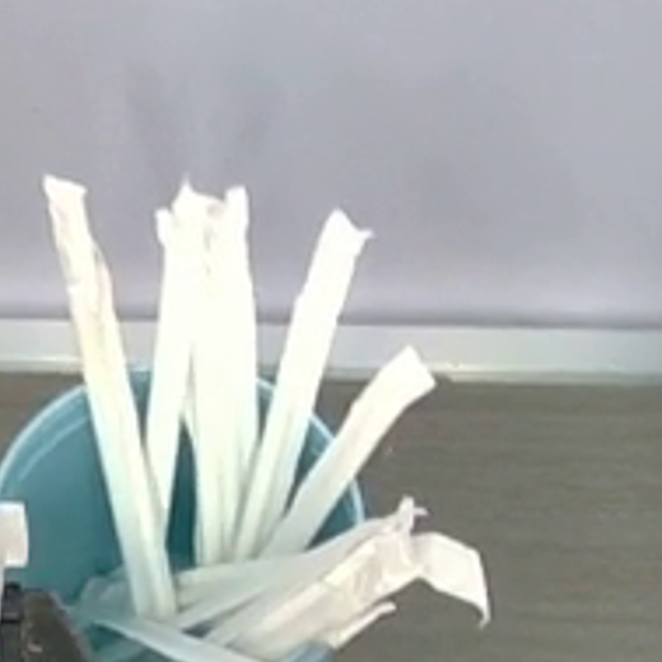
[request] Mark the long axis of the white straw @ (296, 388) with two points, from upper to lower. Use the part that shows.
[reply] (346, 214) and (247, 558)
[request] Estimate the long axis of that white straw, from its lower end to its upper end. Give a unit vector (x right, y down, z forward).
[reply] x=0.24, y=-0.87, z=-0.42
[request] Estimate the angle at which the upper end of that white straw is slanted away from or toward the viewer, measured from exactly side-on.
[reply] Toward by 28°.
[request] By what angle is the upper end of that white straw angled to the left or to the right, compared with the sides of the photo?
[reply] Right by 16°.
